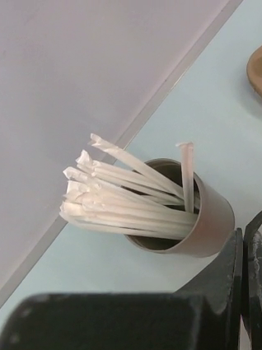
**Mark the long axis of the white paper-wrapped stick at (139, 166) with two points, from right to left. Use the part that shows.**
(184, 194) and (90, 136)

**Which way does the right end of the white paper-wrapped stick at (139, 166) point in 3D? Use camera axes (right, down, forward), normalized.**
(0.77, 0.47, 0.42)

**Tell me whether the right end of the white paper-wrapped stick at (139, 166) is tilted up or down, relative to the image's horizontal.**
Down.

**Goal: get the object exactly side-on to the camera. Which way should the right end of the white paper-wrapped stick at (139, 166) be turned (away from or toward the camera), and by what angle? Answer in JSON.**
{"turn": "toward", "degrees": 26}

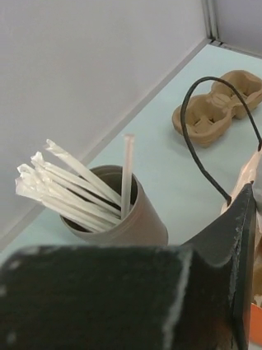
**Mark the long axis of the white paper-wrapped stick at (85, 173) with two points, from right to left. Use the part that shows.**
(122, 202) and (46, 141)

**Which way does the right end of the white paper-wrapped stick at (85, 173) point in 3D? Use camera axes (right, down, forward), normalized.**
(0.67, 0.64, 0.38)

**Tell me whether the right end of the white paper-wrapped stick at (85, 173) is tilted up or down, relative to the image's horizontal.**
Down.

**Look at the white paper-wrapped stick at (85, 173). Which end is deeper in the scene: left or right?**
Right.

